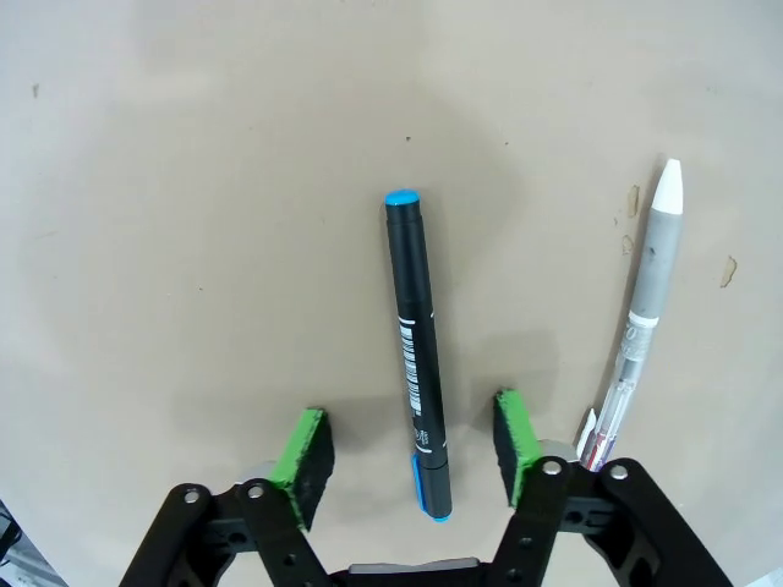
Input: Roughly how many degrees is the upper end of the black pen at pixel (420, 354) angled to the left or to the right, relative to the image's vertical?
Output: 6 degrees left
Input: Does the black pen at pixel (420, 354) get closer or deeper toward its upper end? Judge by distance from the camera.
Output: closer
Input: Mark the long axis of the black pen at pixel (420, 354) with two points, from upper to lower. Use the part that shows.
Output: (401, 190) and (437, 518)
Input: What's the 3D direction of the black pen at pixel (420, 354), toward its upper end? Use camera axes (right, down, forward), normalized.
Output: (-0.13, -0.89, -0.43)
